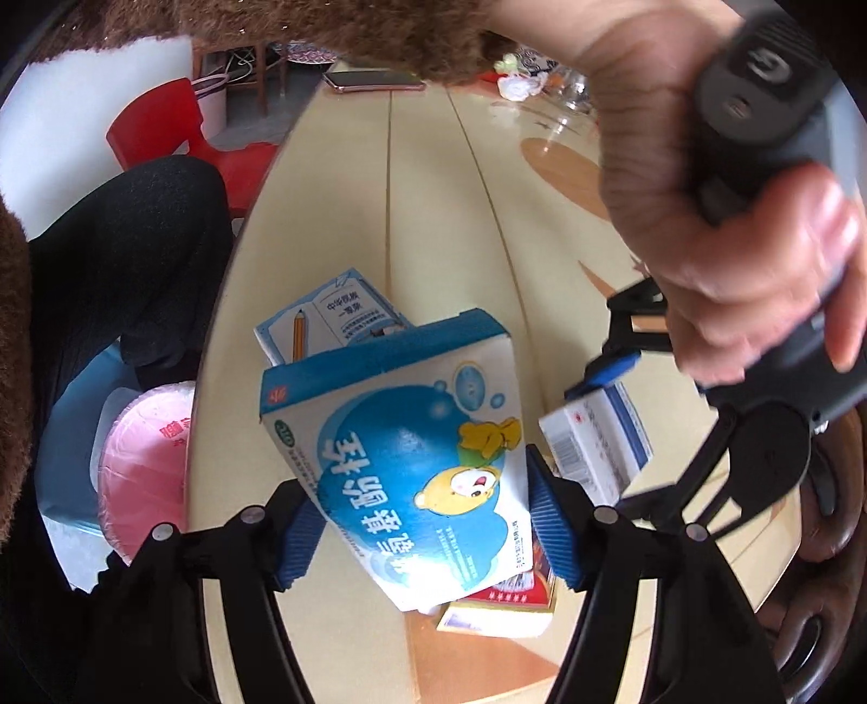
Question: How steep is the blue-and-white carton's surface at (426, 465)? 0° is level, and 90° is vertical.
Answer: 44°

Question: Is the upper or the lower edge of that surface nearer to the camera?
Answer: The upper edge

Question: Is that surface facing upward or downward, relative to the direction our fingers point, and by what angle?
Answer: 5° downward

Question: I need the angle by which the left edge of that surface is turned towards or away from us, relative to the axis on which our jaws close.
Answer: 14° towards us

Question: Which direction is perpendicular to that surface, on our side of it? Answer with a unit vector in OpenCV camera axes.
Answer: x=0.26, y=0.29, z=-0.92

